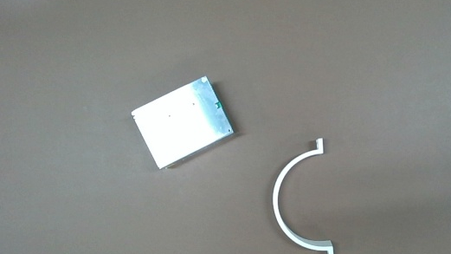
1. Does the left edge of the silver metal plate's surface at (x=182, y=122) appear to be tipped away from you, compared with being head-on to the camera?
yes
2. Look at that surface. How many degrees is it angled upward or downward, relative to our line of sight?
4° up
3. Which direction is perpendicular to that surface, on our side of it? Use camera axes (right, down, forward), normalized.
(-0.10, -0.06, -0.99)
